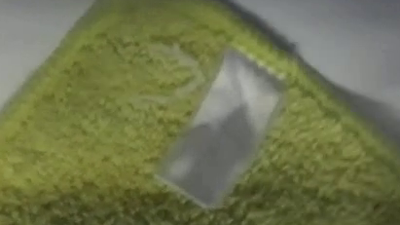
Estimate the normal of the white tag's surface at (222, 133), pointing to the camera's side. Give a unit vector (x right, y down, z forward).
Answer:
[0.09, 0.39, -0.92]
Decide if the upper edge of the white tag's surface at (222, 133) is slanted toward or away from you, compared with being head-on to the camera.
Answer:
toward
